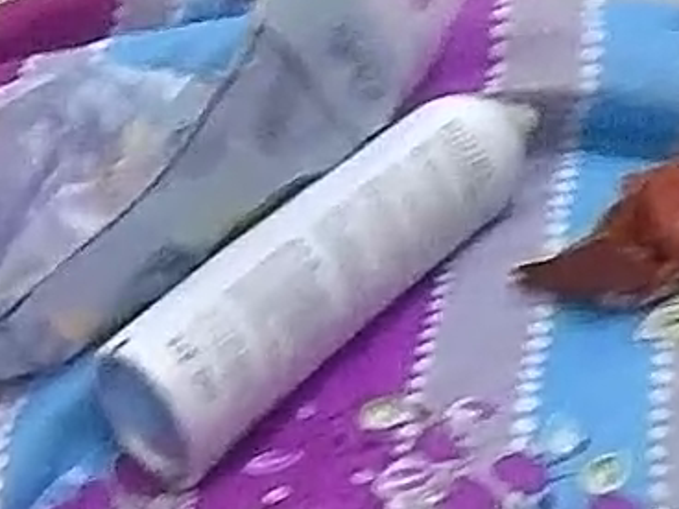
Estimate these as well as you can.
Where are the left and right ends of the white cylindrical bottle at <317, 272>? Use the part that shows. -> <117, 449> and <532, 110>
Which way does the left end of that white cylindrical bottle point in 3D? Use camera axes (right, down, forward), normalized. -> (-0.67, 0.48, -0.57)
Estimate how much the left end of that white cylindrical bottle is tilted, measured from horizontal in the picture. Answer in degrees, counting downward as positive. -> 39
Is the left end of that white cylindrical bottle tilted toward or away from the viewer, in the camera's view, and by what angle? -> toward the viewer by 35°
